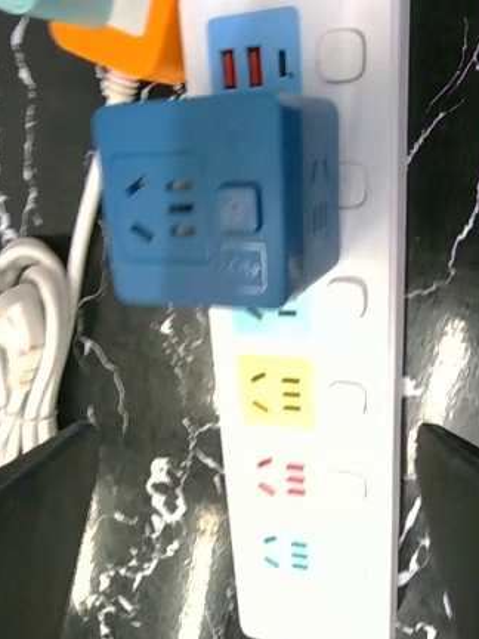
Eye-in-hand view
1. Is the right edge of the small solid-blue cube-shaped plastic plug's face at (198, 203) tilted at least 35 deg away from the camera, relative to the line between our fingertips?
no
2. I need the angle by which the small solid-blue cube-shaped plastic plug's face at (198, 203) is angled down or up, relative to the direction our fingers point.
30 deg up
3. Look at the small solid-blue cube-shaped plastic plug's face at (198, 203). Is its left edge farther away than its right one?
yes
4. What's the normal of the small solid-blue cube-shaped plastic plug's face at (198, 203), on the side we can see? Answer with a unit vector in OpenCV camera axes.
x=-0.39, y=0.26, z=-0.88
